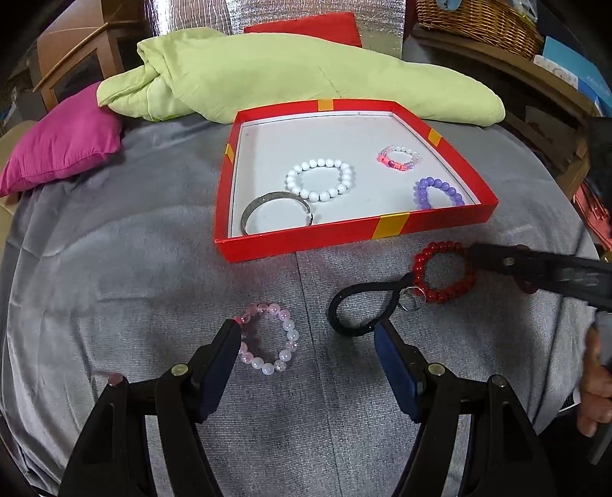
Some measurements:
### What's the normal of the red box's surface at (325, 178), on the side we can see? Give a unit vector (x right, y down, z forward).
[-0.06, -0.58, -0.81]

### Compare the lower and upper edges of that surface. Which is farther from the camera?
the upper edge

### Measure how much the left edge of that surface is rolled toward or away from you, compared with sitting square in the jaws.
4 degrees away from me

